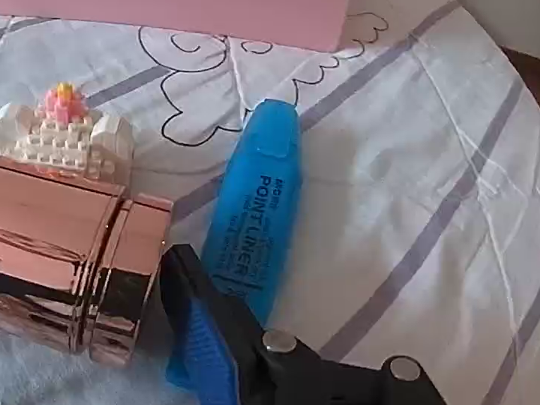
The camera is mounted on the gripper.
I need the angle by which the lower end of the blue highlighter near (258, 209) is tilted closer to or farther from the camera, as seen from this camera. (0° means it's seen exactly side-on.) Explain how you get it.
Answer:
Ends: lower (229, 316); upper (278, 100)
Axis, upper to lower (right, down, forward): (-0.16, 0.77, -0.62)
Result: 39 deg closer to the camera
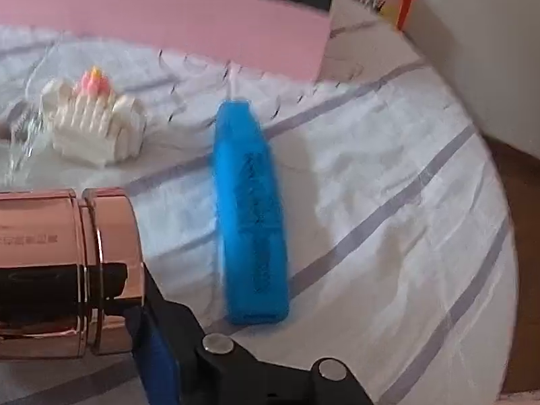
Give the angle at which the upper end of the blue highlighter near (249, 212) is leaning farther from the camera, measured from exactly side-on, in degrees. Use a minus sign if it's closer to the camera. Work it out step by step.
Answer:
Ends: upper (229, 100); lower (258, 324)
Axis, lower to upper (right, down, forward): (-0.16, -0.79, 0.59)
Result: 39
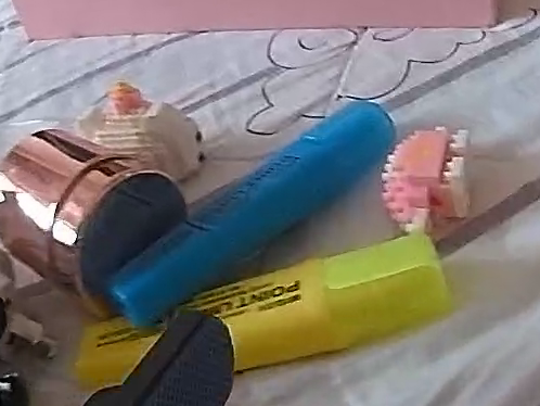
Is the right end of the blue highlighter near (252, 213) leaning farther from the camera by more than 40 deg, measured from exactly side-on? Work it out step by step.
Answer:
Ends: right (388, 115); left (120, 314)
Axis, left to right (right, down, forward): (0.75, -0.54, 0.39)
Result: no
